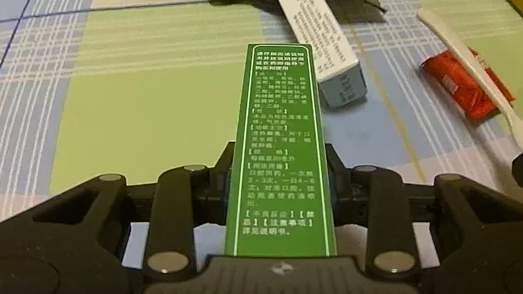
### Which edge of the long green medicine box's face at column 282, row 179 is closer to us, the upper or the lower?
lower

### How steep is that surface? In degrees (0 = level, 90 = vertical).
11 degrees

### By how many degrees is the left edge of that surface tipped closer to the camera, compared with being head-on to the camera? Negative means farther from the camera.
-1

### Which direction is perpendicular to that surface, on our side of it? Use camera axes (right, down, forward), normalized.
x=-0.04, y=-0.66, z=-0.75

